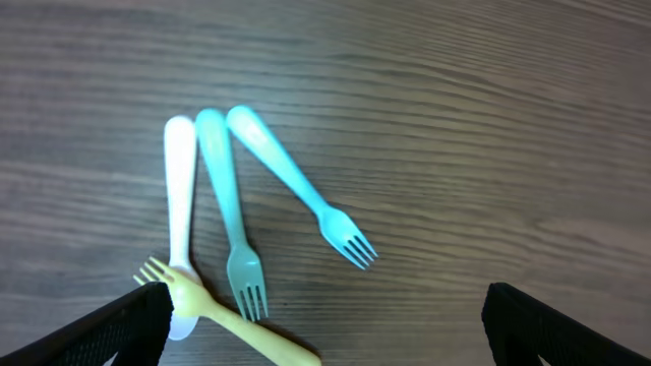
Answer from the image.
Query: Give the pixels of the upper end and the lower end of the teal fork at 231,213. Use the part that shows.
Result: 207,109 and 256,320
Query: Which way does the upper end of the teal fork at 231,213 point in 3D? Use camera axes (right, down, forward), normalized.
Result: [-0.20, -0.98, -0.09]
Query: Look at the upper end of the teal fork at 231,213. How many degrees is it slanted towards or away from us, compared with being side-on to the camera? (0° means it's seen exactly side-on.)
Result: towards us by 7°
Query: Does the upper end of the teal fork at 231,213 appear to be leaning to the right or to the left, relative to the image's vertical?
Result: to the left
